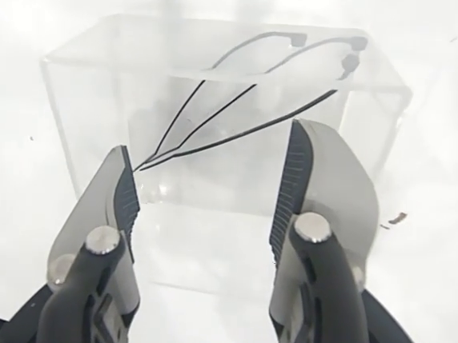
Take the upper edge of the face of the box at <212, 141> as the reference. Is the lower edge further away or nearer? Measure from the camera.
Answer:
Further away.
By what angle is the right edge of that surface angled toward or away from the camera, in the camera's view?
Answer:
11 degrees toward.
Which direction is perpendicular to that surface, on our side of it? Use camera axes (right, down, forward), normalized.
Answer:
[-0.12, 0.61, -0.78]
